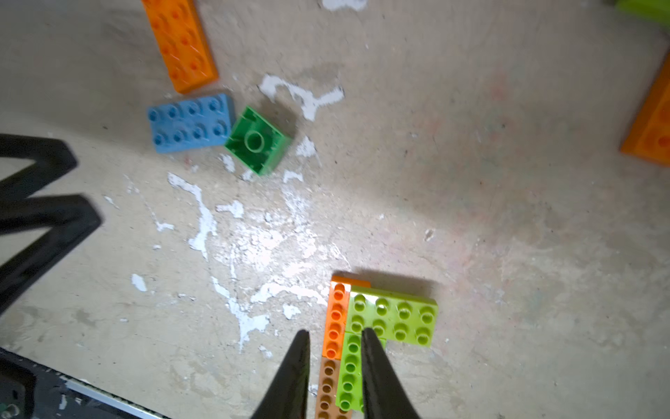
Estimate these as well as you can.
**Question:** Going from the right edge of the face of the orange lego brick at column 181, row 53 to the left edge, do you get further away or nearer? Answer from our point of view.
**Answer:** Further away.

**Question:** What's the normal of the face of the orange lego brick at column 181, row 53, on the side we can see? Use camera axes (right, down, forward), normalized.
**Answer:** (-0.11, 0.18, -0.98)

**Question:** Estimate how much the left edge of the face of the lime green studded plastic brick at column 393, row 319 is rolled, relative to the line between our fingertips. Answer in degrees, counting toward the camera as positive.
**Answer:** -5

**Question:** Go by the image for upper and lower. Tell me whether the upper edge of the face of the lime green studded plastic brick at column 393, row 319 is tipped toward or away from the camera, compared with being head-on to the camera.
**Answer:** Toward.

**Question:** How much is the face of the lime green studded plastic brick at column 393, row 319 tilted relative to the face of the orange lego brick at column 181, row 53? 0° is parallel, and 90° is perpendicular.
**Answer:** 2°.

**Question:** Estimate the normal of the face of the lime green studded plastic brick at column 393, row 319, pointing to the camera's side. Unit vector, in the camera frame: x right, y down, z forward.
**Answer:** (-0.09, 0.16, -0.98)

